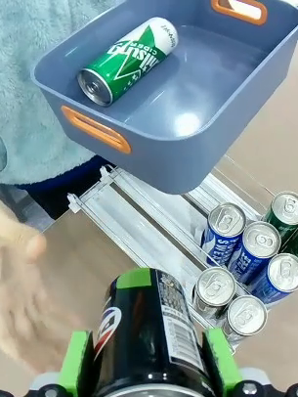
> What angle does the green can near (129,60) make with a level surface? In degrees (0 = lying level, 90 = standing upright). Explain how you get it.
Ends: left (88,97); right (173,25)
Axis, right to left (right, down, forward): [-0.62, 0.73, -0.31]
Up: [-0.05, -0.46, -0.88]
Result: 2°
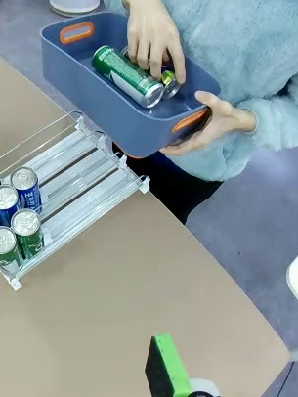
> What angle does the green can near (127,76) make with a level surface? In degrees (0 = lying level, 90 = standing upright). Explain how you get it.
Ends: right (158,101); left (95,52)
Axis, left to right (right, down, forward): [0.67, 0.71, -0.21]
Up: [0.21, -0.47, -0.86]
Result: 0°
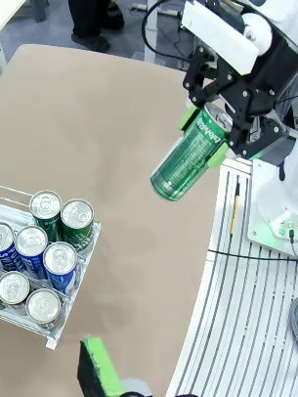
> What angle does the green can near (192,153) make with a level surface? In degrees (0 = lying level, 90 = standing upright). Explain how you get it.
Ends: upper (223,111); lower (160,195)
Axis, lower to upper (right, down, forward): [0.49, -0.60, -0.63]
Up: [0.16, -0.48, -0.86]
Result: 66°
